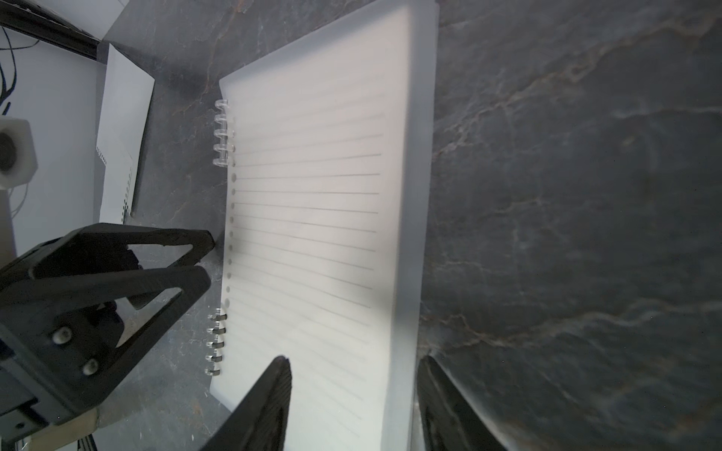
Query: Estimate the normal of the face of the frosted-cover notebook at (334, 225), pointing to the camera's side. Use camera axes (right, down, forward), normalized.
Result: (-0.56, -0.01, -0.83)
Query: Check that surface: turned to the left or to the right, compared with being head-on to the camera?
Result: Left.
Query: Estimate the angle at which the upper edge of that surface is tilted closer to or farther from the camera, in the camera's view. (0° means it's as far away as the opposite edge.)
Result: 1 deg farther.
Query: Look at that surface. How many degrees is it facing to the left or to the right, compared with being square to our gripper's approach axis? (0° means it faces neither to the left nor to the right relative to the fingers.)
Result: 38 deg left.
